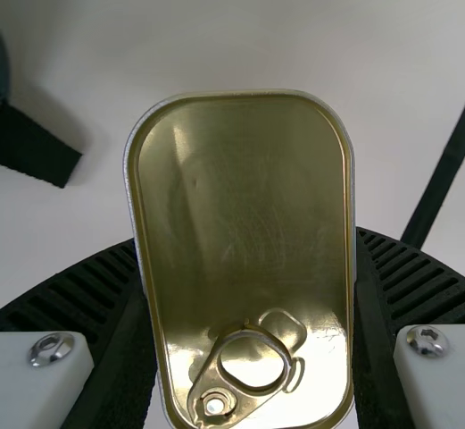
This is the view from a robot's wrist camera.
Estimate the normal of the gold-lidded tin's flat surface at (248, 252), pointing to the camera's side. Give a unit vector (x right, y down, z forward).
[-0.07, 0.11, -0.99]
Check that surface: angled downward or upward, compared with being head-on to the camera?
down
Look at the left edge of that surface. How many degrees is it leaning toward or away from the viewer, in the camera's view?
1 deg away
